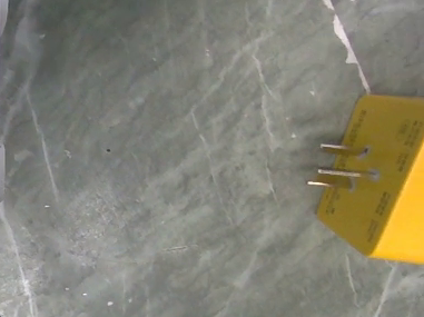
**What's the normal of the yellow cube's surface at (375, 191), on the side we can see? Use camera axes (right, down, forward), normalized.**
x=-0.96, y=-0.16, z=-0.22

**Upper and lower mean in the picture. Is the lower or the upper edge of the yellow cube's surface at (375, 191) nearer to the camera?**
the lower edge

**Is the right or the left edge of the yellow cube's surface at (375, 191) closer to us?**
the right edge

